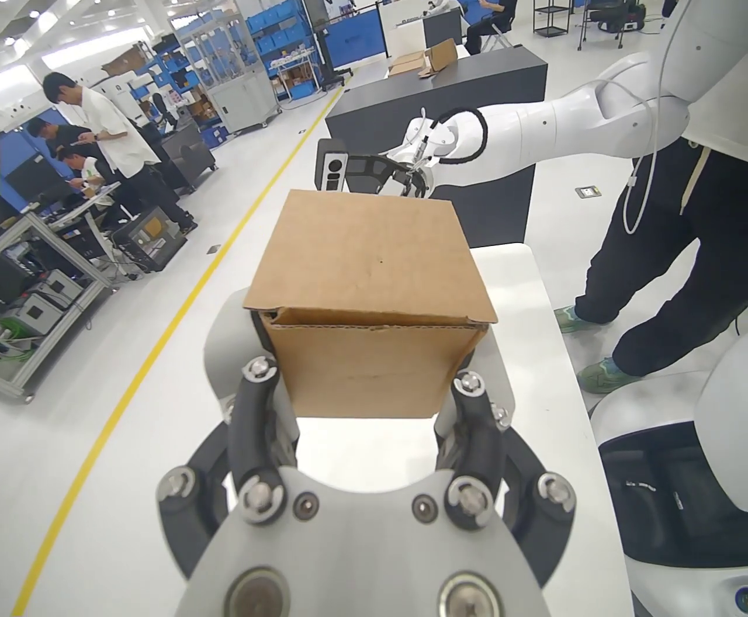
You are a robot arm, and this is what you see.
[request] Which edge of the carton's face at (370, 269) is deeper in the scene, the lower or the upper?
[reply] the upper edge
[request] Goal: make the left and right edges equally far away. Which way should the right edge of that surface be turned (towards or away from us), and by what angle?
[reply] turn it towards us by 6°
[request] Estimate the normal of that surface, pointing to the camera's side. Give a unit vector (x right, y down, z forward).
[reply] (0.08, -0.66, -0.75)
